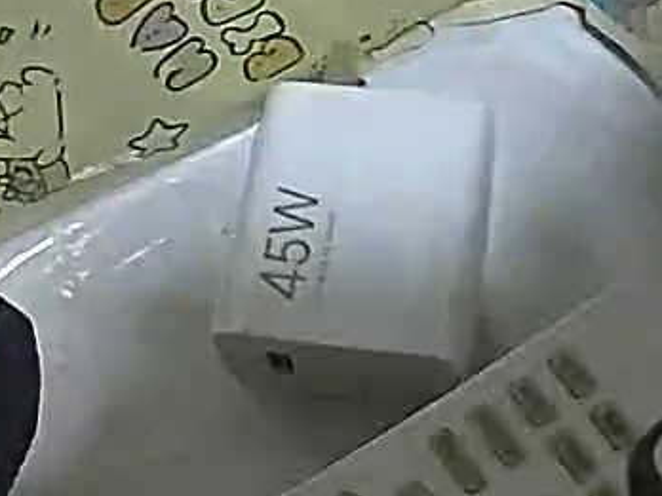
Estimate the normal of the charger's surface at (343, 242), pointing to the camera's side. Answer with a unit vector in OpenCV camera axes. x=-0.07, y=-0.45, z=-0.89
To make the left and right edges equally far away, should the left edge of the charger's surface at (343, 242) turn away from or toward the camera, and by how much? turn it 4 degrees toward the camera
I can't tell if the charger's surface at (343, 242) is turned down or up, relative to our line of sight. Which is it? up
